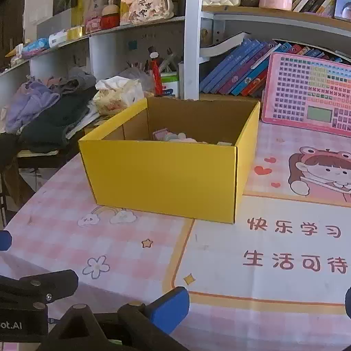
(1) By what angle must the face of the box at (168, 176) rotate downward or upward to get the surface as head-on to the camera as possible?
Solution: turn it 36 degrees up
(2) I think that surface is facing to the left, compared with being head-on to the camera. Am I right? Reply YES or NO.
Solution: YES
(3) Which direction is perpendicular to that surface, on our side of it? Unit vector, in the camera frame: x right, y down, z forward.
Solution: [-0.36, 0.53, -0.77]
